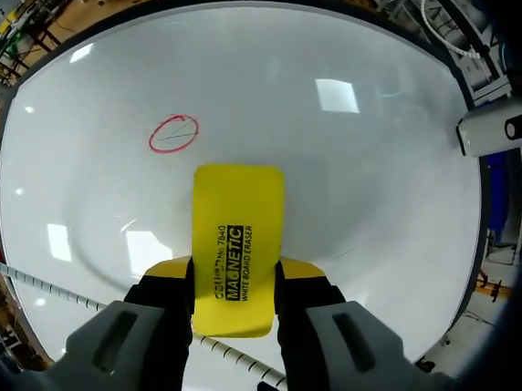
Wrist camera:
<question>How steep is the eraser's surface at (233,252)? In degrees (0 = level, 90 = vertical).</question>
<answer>3 deg</answer>
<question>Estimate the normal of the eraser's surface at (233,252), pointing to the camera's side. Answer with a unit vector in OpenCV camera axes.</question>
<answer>[0.15, -0.03, -0.99]</answer>
